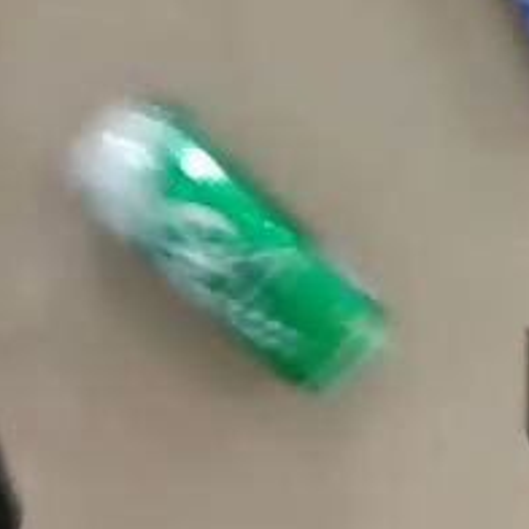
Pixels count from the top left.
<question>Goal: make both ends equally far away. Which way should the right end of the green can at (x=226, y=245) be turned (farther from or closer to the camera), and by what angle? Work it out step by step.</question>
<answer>Ends: right (x=359, y=369); left (x=95, y=119)
Axis, left to right (right, down, forward): x=0.72, y=0.68, z=0.15
Result: turn it closer to the camera by 6°</answer>
